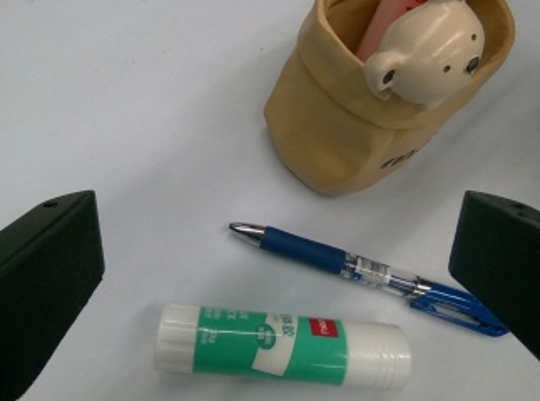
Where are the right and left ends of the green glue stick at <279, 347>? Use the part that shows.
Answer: <409, 360> and <158, 334>
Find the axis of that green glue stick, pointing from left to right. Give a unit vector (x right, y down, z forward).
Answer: [0.99, 0.13, 0.11]
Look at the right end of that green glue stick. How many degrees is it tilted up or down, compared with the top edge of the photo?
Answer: Down by 6°.
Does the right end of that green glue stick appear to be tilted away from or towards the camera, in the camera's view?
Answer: Away.
